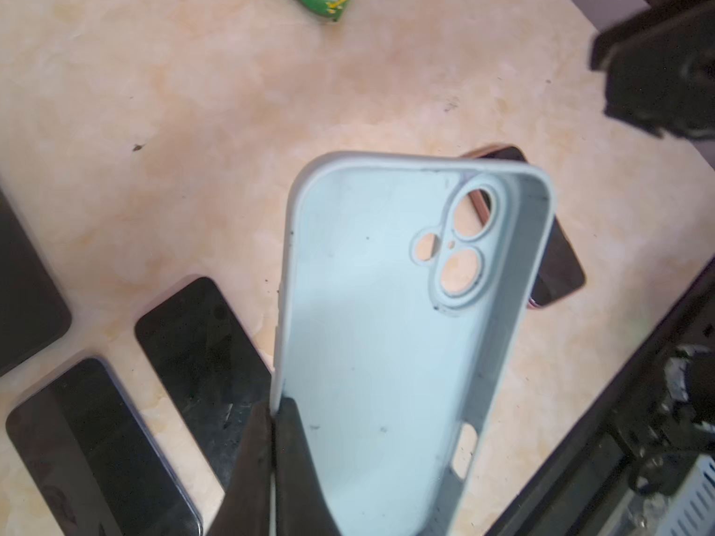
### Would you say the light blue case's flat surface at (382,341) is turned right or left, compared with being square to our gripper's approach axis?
Right

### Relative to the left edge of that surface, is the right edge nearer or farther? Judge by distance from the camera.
Farther

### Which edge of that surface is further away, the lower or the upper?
Lower

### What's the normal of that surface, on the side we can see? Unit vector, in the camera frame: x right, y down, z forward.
x=0.46, y=0.33, z=-0.82

